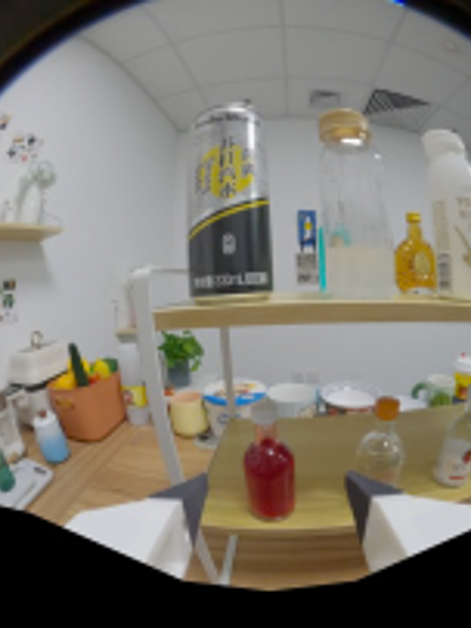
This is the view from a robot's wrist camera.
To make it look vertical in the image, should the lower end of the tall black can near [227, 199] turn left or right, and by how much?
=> turn it 2 degrees left
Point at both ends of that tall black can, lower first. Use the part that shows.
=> [233, 300] and [225, 104]
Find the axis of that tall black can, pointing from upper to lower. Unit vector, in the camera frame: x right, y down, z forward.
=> x=0.08, y=0.99, z=0.09
